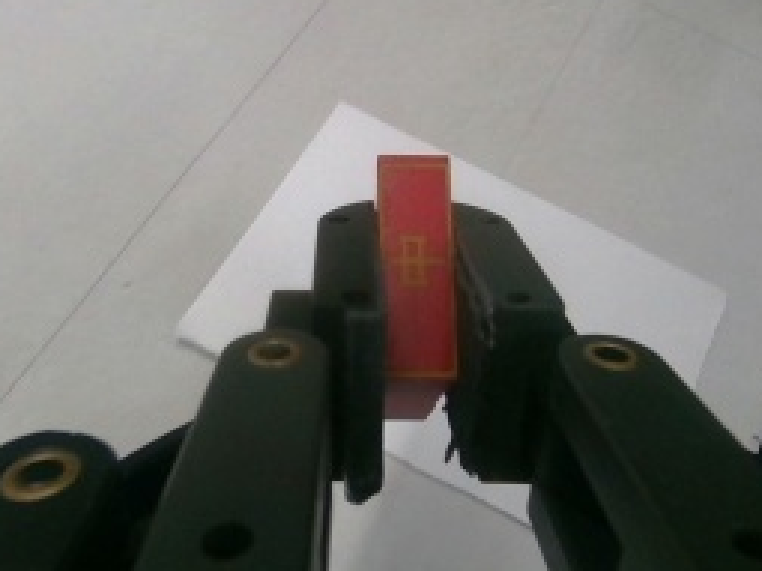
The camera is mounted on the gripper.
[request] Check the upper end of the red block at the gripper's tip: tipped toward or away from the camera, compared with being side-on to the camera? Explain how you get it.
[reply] Ends: upper (414, 156); lower (423, 417)
Axis, lower to upper (right, down, forward): [-0.02, -0.96, 0.28]
Result: away
